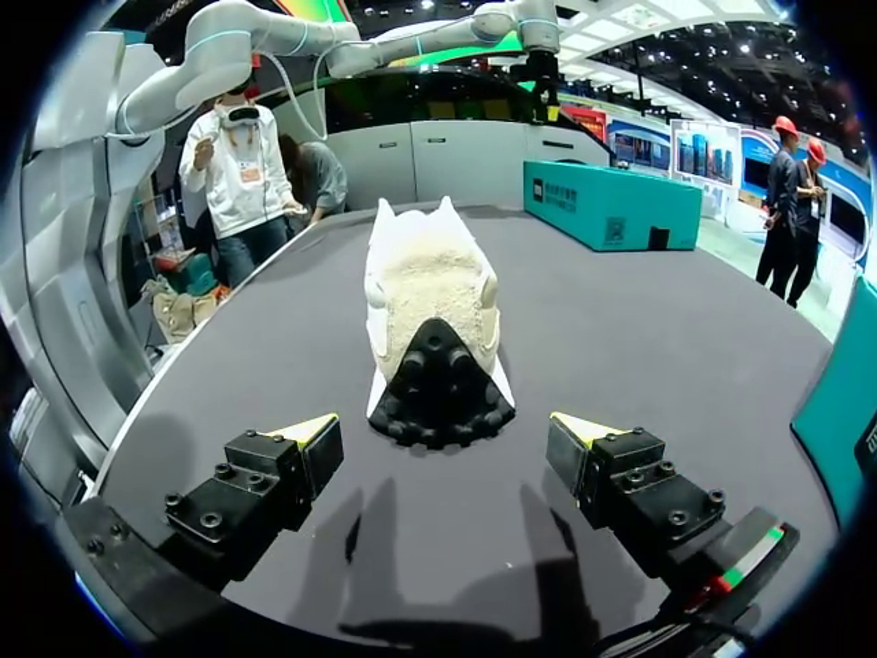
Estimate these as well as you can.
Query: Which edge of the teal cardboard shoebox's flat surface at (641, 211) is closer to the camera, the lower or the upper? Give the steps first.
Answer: Normal (right, down, forward): [0.09, 0.52, -0.85]
Result: upper
